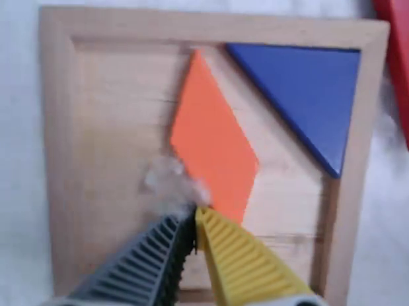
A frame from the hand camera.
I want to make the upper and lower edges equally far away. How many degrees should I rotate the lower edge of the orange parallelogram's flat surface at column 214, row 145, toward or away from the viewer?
turn it toward the viewer by 10 degrees

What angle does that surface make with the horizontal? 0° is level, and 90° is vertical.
2 degrees

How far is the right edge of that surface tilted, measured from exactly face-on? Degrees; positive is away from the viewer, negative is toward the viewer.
6

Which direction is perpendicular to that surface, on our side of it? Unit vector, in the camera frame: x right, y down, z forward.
x=0.07, y=0.19, z=-0.98

